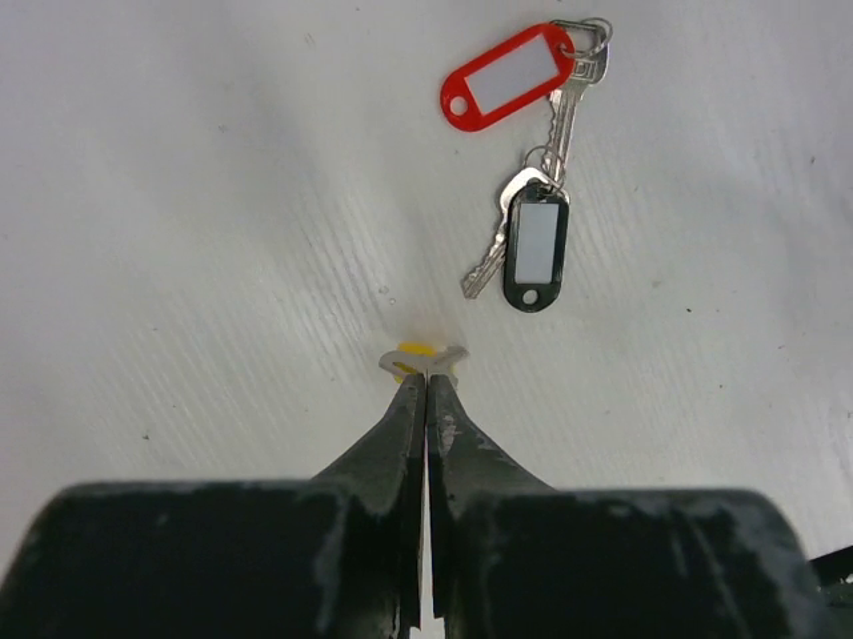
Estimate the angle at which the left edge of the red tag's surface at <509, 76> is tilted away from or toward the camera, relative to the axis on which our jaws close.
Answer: 2° away
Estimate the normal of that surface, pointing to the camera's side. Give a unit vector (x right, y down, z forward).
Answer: x=-0.05, y=0.29, z=-0.96
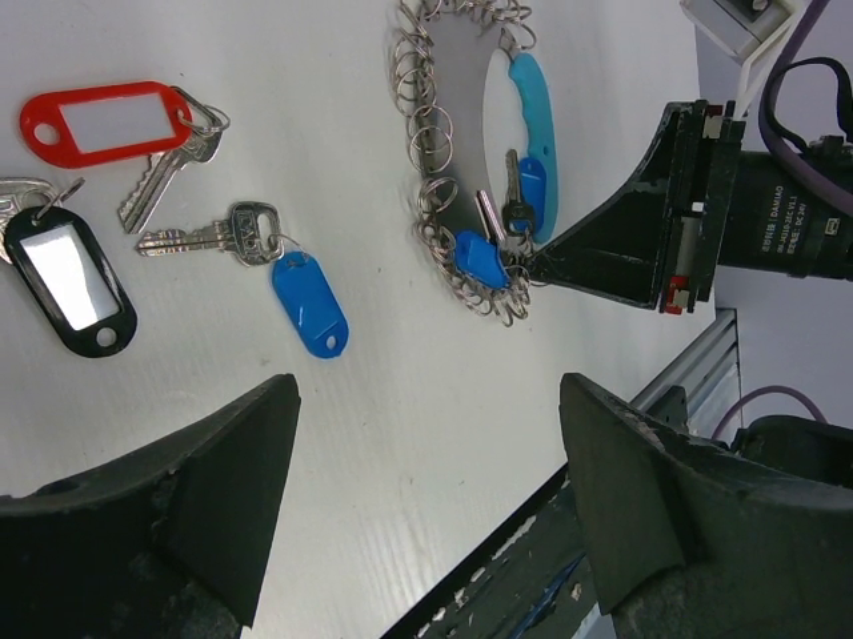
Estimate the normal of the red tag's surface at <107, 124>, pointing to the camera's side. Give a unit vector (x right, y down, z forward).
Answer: x=0.67, y=0.05, z=-0.74
